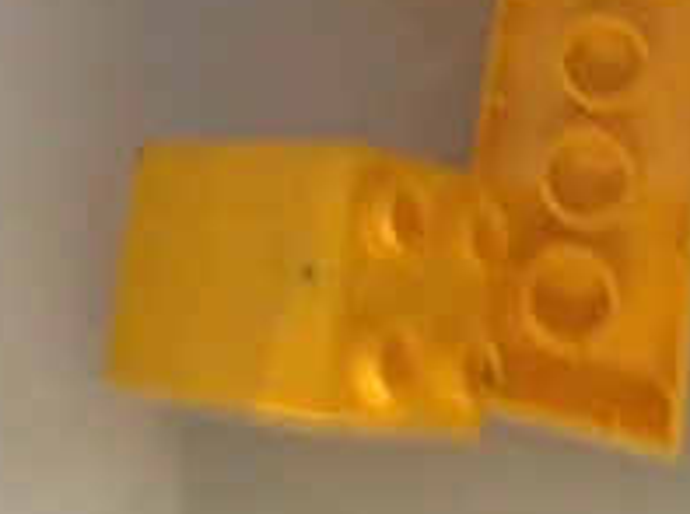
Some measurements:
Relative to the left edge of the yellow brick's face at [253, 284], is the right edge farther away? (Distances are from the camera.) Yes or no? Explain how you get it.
Normal (right, down, forward): (-0.54, -0.03, -0.84)
Result: No
